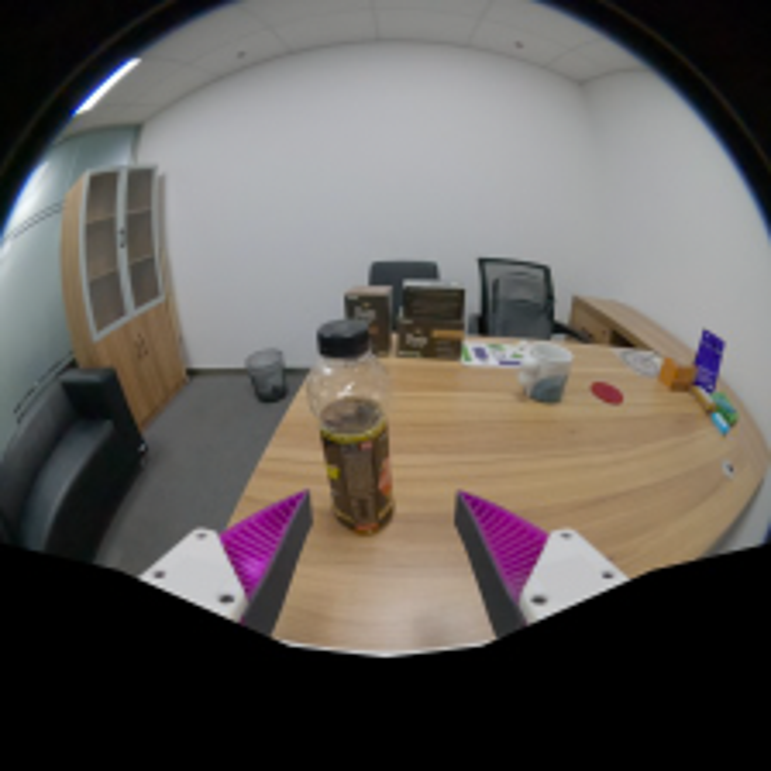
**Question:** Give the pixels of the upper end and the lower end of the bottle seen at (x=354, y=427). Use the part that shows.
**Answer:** (x=344, y=320) and (x=367, y=532)

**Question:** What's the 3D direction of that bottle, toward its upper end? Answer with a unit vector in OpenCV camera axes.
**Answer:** x=-0.03, y=-0.88, z=-0.47

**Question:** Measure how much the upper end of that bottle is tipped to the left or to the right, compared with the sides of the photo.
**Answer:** left by 6°

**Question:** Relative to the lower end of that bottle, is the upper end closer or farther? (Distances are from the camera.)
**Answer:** closer

